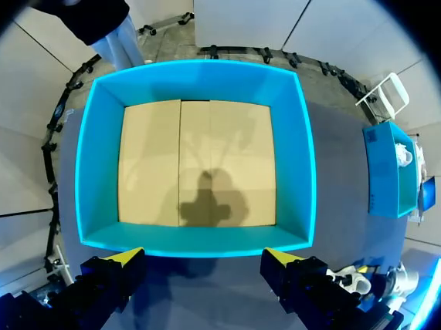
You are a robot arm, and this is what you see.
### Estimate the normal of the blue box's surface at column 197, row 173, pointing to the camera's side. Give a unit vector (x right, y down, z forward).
(0.11, -0.13, -0.98)

